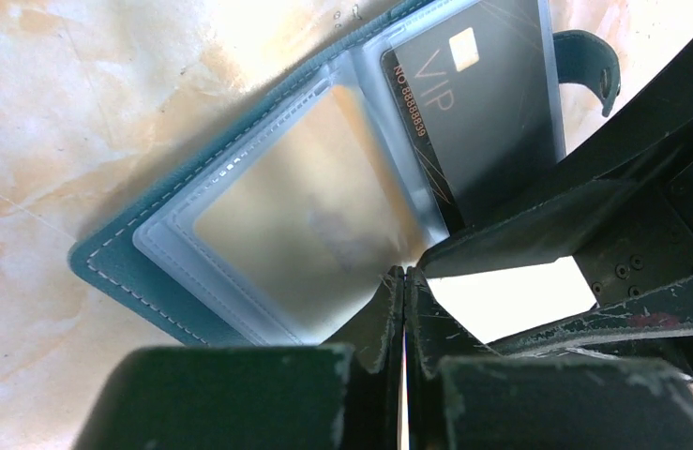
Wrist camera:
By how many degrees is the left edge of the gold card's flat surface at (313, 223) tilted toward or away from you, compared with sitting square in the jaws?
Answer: 45 degrees toward
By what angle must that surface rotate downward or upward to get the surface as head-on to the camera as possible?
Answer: turn it 20 degrees up
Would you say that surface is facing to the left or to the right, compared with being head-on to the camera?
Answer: right
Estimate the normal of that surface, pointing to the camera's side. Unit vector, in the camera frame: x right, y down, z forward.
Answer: (0.60, 0.29, -0.74)
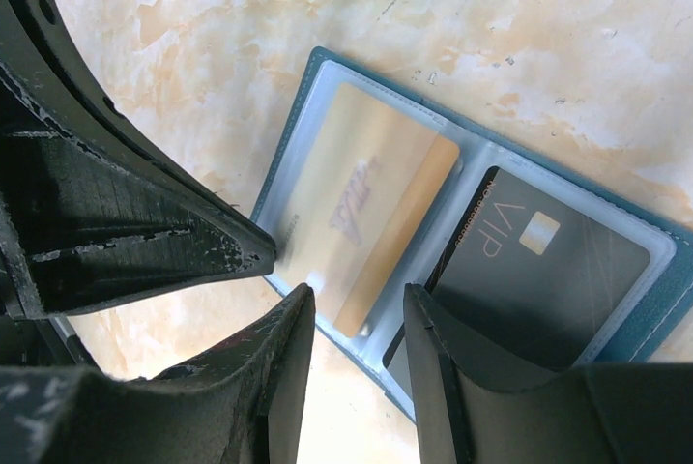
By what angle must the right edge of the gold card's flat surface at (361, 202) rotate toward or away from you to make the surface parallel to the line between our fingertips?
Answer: turn it 33 degrees away from me
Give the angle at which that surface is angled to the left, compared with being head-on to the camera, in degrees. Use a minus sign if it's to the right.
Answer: 34
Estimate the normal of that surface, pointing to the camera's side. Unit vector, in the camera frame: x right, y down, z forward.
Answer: (-0.58, 0.03, -0.81)
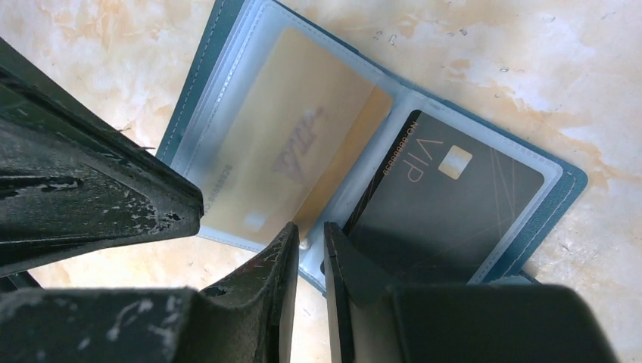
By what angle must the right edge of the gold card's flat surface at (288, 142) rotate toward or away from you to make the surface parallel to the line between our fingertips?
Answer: turn it 17 degrees toward me
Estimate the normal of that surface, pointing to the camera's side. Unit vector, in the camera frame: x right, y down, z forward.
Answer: (0.30, 0.46, -0.84)
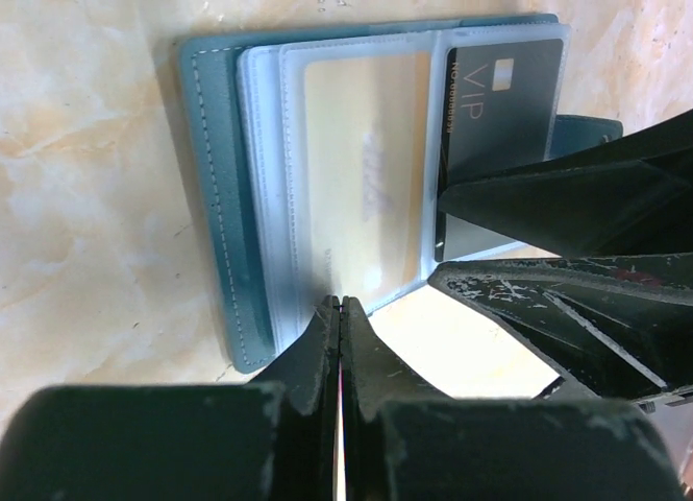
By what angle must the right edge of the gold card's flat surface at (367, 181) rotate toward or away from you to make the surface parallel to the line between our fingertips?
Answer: turn it 38 degrees toward me
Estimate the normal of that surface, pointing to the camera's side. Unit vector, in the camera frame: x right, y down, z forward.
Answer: (0.63, 0.33, -0.70)
